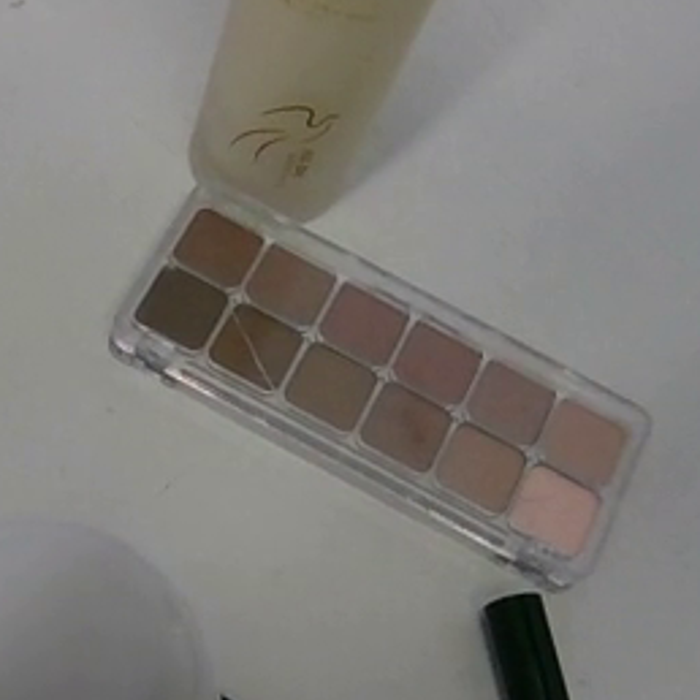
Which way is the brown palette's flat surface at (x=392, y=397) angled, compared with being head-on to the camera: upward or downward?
Up.
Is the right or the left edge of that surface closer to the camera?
Left.
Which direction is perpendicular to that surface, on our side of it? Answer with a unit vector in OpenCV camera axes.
[0.32, -0.48, -0.82]
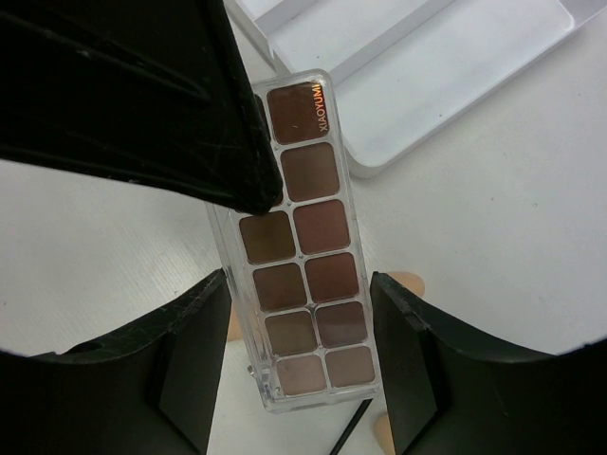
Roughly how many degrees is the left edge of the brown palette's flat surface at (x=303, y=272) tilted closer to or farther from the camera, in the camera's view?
1 degree closer.
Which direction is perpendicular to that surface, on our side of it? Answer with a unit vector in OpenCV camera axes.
[0.01, 0.22, -0.97]
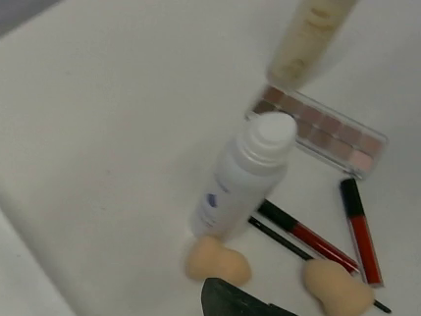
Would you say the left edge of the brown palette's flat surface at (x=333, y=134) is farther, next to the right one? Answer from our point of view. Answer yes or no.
No.
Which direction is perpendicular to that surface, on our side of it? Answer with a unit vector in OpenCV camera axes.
[0.22, -0.49, -0.84]
